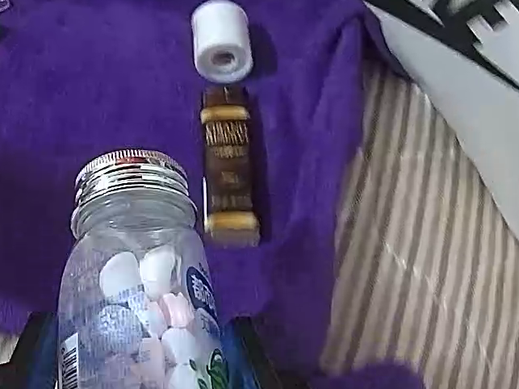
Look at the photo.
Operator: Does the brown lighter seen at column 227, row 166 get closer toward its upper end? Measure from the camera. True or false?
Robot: False
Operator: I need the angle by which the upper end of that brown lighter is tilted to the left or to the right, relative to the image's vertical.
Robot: 4 deg to the left
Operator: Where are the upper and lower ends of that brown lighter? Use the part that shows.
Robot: column 220, row 86 and column 231, row 247
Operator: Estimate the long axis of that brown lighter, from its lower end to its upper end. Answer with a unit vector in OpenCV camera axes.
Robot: [-0.08, -0.87, 0.48]
